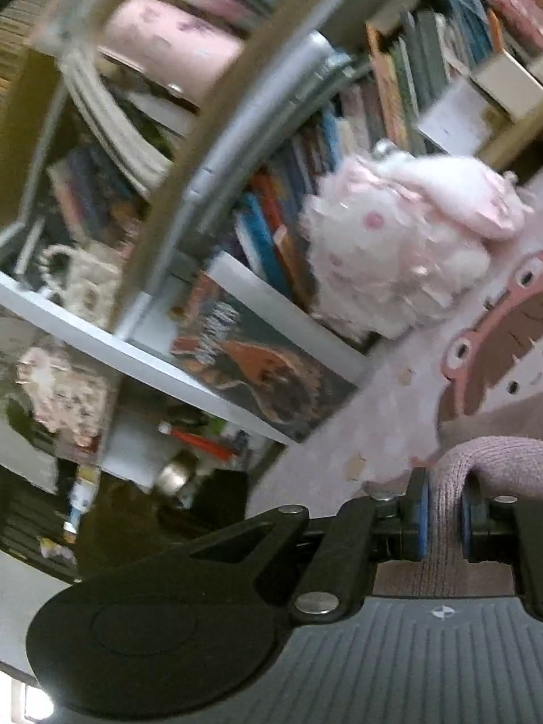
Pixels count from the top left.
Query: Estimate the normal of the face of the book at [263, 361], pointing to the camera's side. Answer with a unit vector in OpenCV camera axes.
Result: x=-0.42, y=0.63, z=-0.65
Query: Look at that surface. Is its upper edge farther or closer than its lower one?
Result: closer
